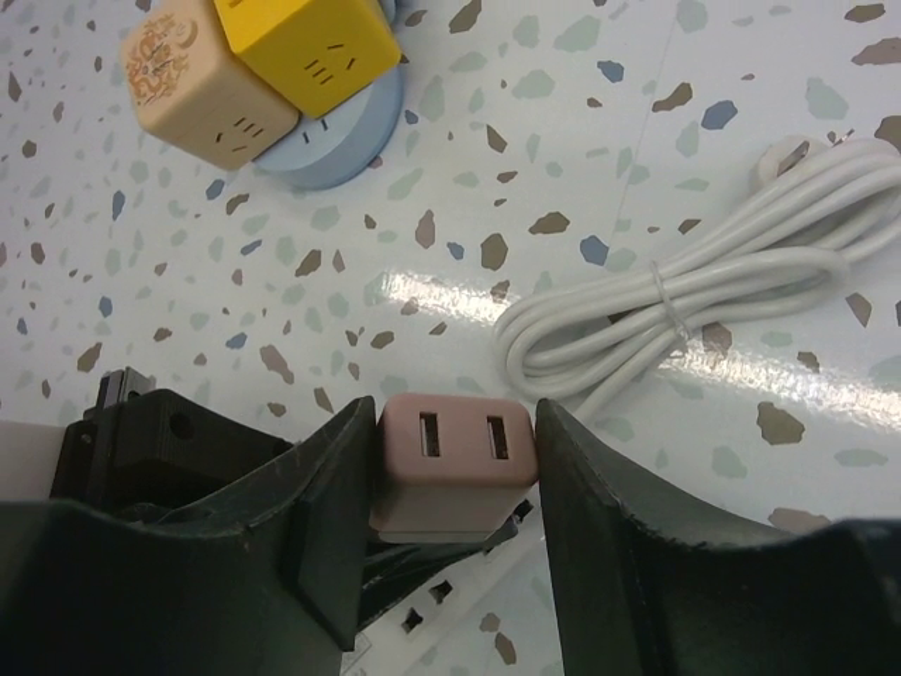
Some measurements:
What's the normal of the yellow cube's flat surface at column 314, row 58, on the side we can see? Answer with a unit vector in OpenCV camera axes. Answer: x=0.37, y=0.89, z=-0.28
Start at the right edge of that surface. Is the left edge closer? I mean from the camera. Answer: yep
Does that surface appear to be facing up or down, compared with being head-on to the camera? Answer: down
